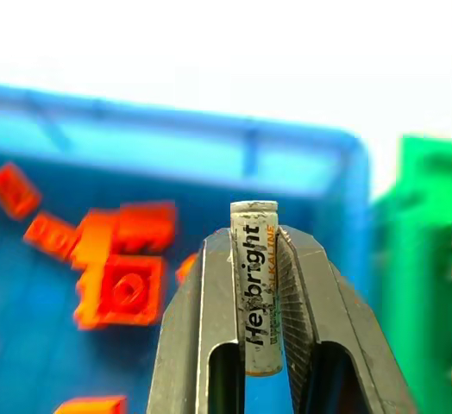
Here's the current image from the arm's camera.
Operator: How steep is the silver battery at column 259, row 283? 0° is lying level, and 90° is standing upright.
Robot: 15 degrees.
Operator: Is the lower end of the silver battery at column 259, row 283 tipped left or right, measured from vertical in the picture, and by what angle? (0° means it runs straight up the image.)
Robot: Right by 5 degrees.
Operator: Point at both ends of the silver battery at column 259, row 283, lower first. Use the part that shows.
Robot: column 267, row 375 and column 252, row 200
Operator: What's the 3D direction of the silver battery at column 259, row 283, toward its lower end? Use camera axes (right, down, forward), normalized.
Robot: x=0.08, y=0.99, z=-0.07
